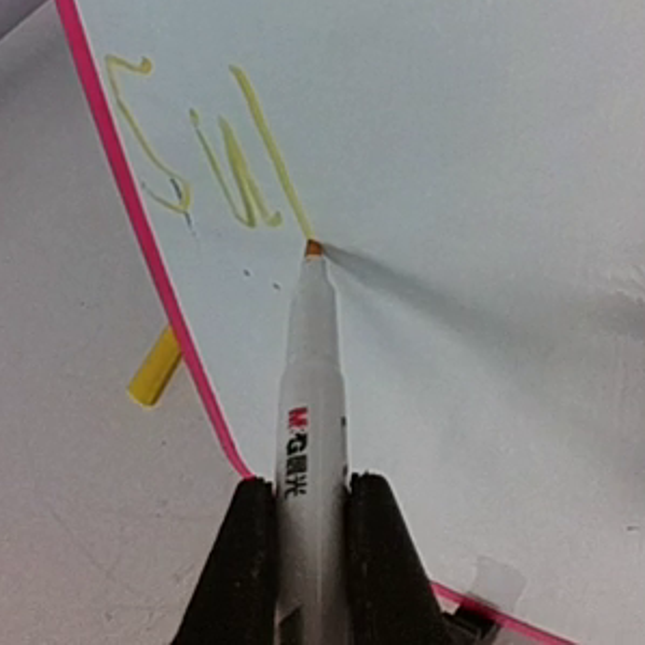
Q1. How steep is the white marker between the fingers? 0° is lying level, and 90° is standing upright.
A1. 20°

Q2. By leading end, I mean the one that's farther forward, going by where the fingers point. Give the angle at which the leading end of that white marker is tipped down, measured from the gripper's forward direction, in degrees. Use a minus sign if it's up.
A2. 1

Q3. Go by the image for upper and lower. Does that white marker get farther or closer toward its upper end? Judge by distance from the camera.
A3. farther

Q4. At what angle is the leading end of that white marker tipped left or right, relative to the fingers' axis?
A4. 0°

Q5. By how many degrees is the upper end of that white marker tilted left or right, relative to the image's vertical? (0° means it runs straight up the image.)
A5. right by 1°

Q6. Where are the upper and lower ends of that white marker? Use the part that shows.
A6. x=313, y=242 and x=308, y=644

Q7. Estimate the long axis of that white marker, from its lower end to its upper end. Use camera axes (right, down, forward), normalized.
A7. [0.00, -0.65, 0.76]

